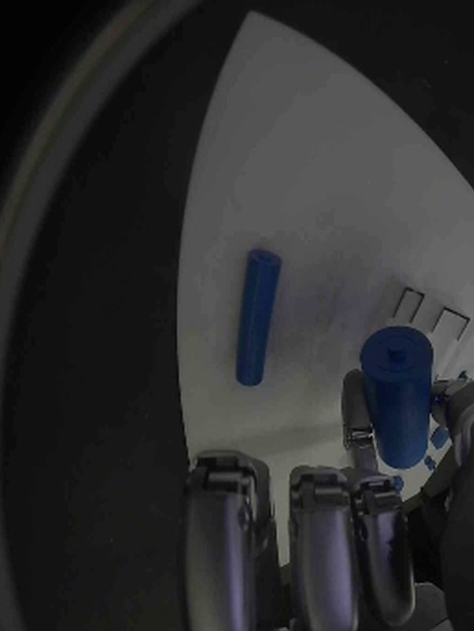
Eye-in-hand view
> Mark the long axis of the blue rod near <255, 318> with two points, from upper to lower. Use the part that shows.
<267, 250> and <247, 386>
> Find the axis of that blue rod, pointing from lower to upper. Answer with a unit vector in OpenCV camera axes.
[0.11, -0.89, -0.44]
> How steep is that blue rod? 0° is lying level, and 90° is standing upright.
0 deg.
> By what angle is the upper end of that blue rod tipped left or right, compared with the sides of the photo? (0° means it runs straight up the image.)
Right by 9 deg.
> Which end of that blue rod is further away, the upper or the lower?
Lower.
